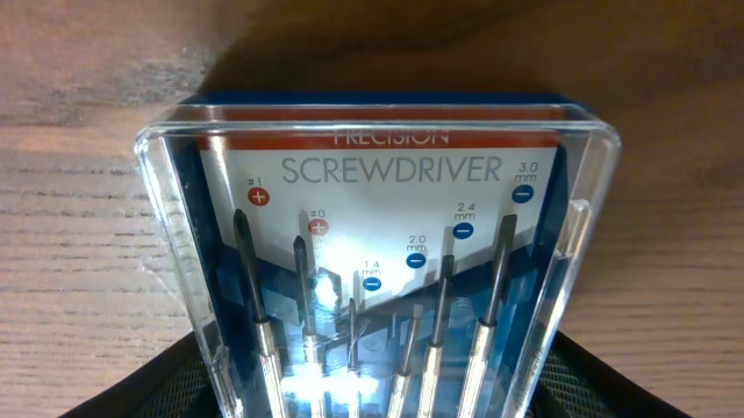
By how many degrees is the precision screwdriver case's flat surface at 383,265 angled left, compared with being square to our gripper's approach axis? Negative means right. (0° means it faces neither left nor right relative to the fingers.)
-3
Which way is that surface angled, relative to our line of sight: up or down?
Down.
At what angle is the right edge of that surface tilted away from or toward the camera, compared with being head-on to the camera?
Away from the camera by 5°.
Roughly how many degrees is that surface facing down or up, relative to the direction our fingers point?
Down by 2°.
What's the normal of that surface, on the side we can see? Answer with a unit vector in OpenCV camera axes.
[0.05, 0.45, -0.89]
